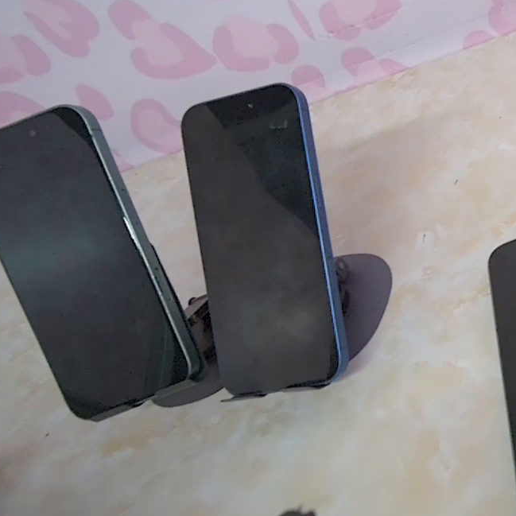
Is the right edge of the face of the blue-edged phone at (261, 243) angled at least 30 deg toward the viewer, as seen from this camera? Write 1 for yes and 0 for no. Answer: 1
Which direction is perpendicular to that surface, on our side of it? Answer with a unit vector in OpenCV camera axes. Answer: x=-0.63, y=0.04, z=-0.78
